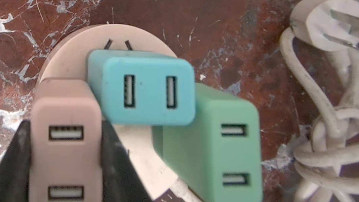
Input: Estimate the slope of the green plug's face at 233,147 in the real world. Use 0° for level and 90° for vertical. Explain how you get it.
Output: Normal (right, down, forward): x=0.50, y=0.21, z=-0.84
Up: x=0.51, y=0.22, z=-0.83
Result: 1°
